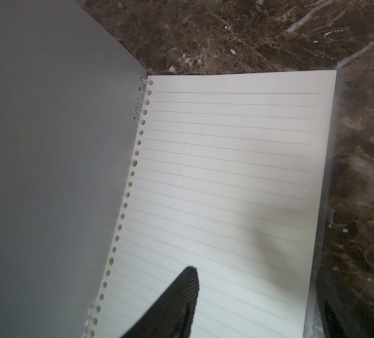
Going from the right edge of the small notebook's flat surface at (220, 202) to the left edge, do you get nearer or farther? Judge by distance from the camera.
Farther
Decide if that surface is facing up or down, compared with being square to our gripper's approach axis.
Up
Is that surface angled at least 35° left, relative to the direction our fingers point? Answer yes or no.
No
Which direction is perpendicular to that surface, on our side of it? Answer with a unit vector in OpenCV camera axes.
[-0.61, -0.16, -0.77]
